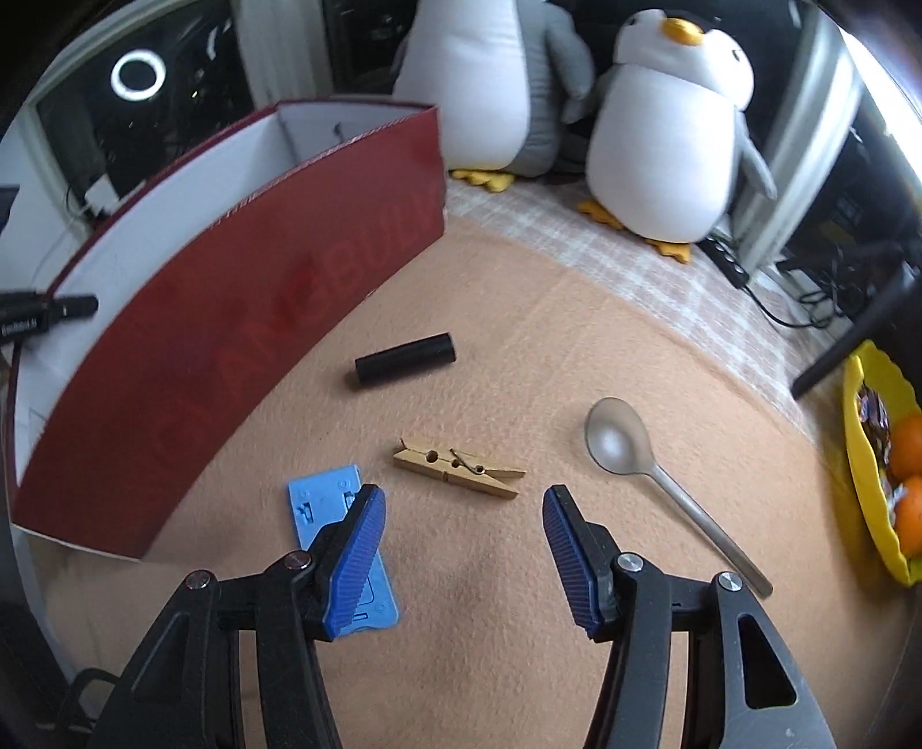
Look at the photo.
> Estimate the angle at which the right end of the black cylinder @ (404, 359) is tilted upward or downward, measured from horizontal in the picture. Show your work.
Ends: right (453, 345); left (356, 374)
Result: upward by 17°
